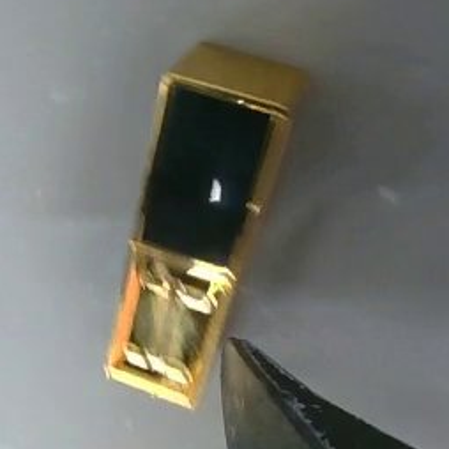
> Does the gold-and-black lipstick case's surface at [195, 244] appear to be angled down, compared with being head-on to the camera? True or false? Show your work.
Normal (right, down, forward): (-0.21, 0.45, -0.87)
Result: true
